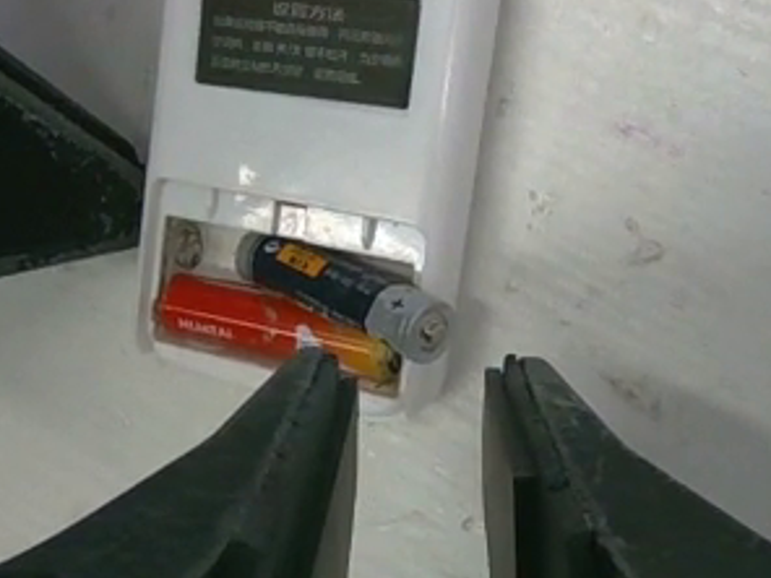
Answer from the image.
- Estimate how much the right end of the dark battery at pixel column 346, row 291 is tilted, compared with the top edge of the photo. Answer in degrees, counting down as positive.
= 23
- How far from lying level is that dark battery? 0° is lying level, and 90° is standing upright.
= 7°
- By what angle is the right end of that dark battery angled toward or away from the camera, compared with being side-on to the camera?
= 27° toward the camera
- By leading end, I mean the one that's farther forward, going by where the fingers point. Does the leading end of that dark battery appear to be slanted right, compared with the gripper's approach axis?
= no
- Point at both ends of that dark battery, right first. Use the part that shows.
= column 450, row 334 and column 240, row 246
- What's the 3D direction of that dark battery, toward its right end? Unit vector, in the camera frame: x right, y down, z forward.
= (0.84, 0.35, -0.42)
